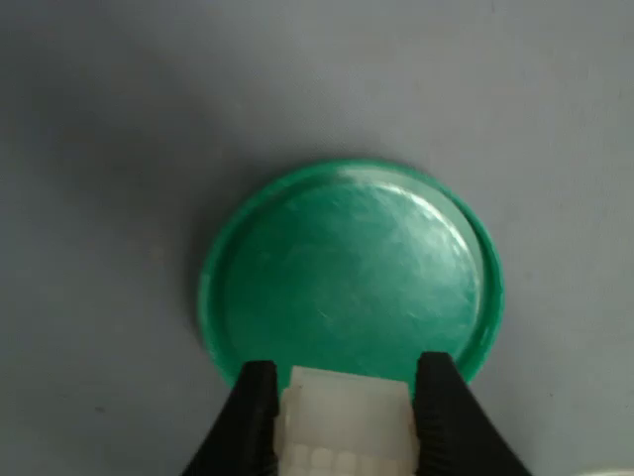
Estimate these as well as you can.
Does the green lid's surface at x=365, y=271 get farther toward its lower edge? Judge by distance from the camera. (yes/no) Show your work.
Normal (right, down, forward): [0.02, 0.28, -0.96]
Result: Yes
